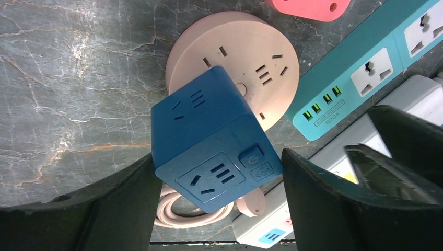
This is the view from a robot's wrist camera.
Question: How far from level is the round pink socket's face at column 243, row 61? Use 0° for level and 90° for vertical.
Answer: 1°

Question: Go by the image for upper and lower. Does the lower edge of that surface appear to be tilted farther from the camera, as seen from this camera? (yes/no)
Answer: Yes

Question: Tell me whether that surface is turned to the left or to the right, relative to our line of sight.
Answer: To the right

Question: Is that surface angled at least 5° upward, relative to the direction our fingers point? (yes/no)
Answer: Yes

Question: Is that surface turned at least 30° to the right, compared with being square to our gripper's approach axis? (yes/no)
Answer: No

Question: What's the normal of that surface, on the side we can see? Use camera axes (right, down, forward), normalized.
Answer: [0.25, 0.57, -0.78]

